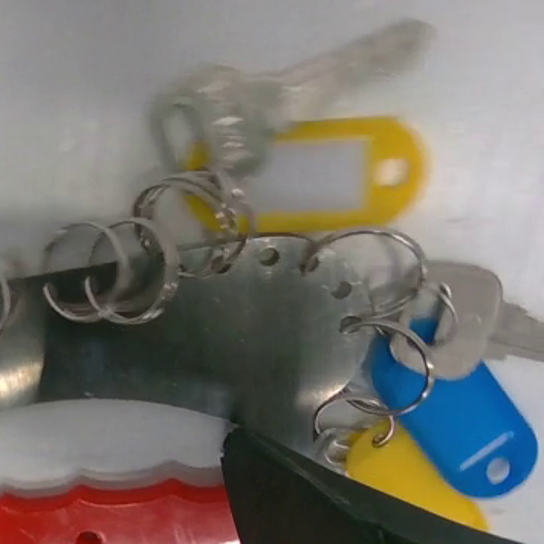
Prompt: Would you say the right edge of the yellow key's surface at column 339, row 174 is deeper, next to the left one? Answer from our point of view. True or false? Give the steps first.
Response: Normal (right, down, forward): x=0.15, y=0.21, z=-0.97
Result: true

